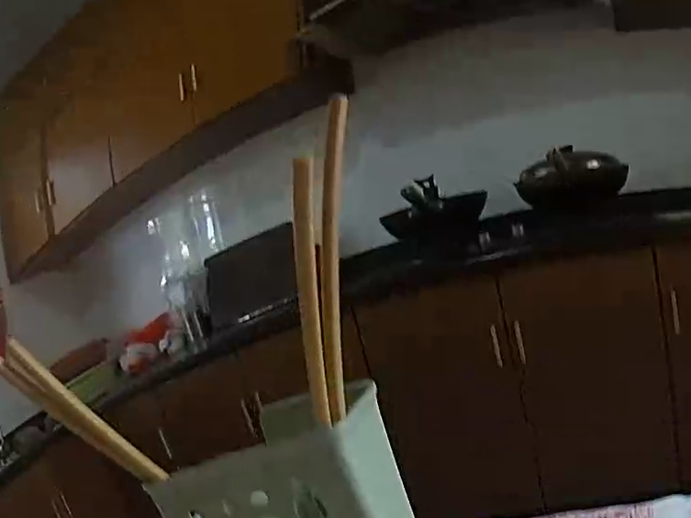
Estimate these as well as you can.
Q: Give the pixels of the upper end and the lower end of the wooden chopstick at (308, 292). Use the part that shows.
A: (303, 157) and (324, 428)
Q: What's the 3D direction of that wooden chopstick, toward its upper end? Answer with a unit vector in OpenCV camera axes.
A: x=-0.06, y=-0.90, z=-0.43
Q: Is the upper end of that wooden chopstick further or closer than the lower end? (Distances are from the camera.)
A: closer
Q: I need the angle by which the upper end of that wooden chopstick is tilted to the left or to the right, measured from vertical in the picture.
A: to the left by 4 deg
